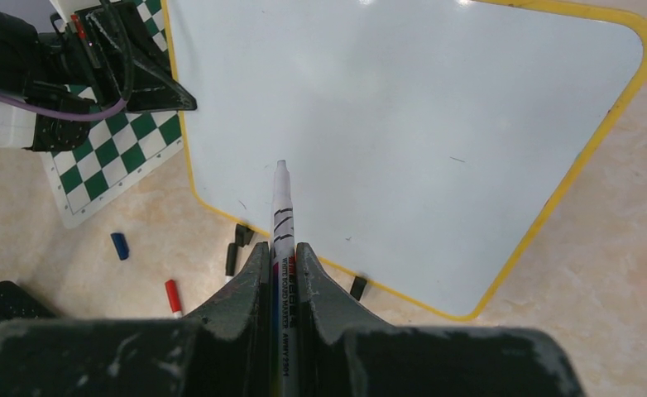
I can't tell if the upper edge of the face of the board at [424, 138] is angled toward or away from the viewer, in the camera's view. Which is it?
toward the viewer
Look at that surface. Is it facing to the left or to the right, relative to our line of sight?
to the left
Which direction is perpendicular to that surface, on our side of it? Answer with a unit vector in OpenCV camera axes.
[-0.40, 0.51, -0.76]
